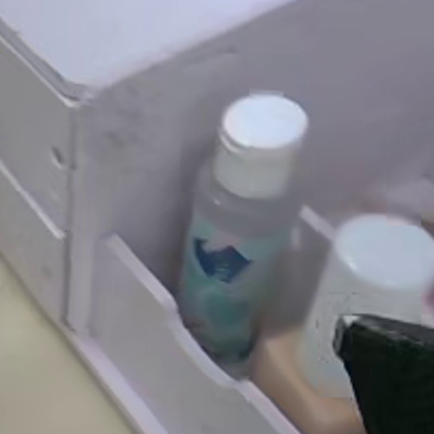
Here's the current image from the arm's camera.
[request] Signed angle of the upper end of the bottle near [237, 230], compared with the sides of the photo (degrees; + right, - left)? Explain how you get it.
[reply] Ends: upper [266, 93]; lower [208, 362]
Result: 12
